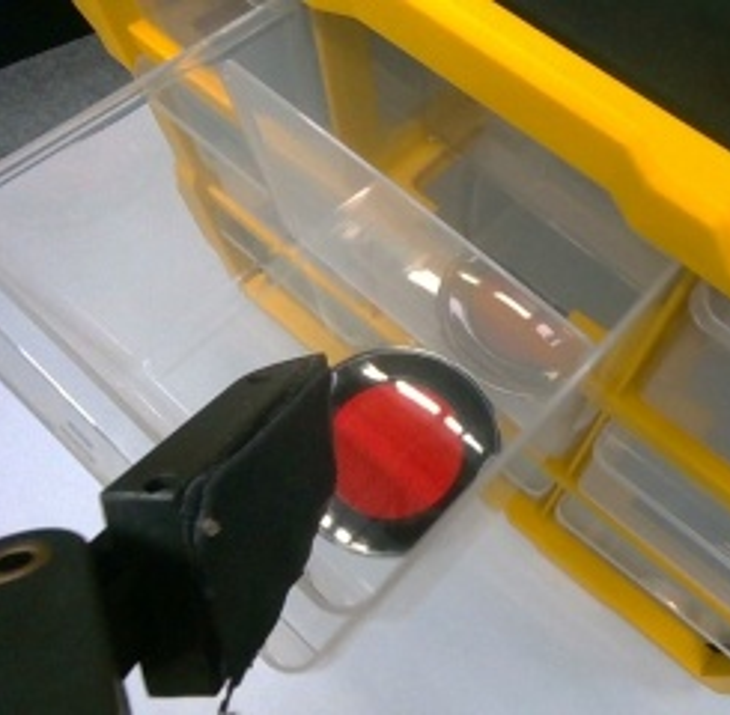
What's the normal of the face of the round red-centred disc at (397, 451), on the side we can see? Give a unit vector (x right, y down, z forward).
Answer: (-0.20, -0.31, -0.93)
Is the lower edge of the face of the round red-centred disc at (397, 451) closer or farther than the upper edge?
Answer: closer
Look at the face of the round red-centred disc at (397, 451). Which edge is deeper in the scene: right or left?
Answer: left
